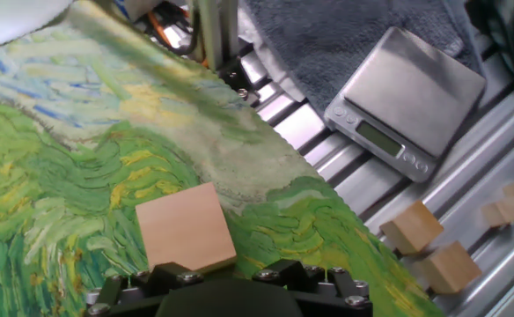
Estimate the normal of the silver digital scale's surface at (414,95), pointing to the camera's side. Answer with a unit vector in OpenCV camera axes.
(0.06, -0.31, -0.95)
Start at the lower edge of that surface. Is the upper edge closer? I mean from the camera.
Nope.
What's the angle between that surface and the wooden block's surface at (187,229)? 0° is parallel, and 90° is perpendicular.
2 degrees.
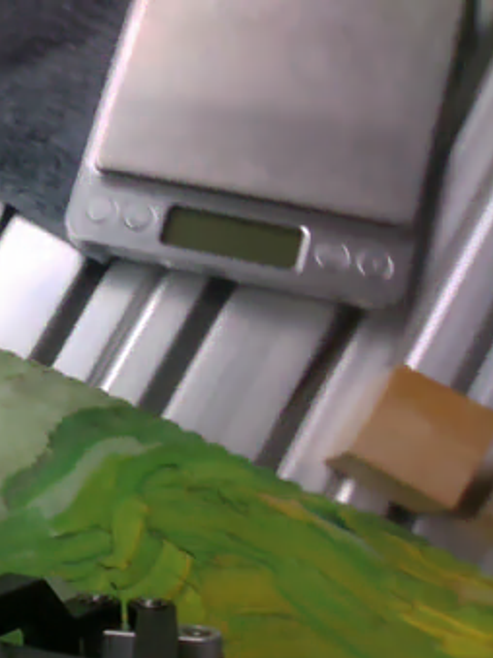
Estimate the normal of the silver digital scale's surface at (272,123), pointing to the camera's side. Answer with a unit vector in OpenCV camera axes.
(0.15, -0.26, -0.95)
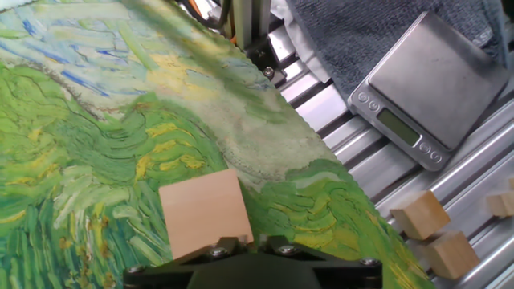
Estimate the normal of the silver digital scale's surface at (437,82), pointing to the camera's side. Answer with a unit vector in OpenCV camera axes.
(0.02, -0.17, -0.99)
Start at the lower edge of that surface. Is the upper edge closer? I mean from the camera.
Nope.
